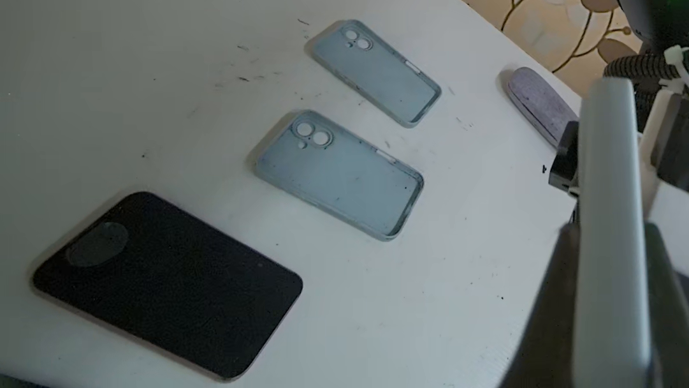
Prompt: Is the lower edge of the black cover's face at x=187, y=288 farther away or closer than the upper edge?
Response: Closer

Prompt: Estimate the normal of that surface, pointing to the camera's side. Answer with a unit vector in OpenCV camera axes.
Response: (0.26, -0.39, -0.88)

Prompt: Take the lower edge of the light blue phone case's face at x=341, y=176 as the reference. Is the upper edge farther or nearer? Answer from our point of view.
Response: Farther

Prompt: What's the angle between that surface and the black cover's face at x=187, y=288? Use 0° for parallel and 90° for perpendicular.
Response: 2°

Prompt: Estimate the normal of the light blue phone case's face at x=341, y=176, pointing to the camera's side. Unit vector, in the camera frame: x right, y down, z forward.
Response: (0.26, -0.42, -0.87)

